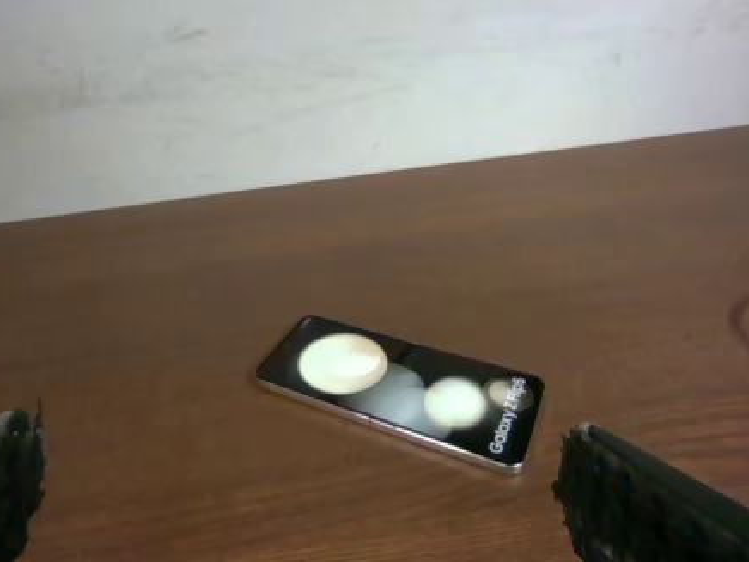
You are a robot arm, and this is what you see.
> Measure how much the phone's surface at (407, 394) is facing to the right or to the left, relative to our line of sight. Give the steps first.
Normal (right, down, forward): x=-0.05, y=-0.82, z=-0.57
Result: 1 degree left
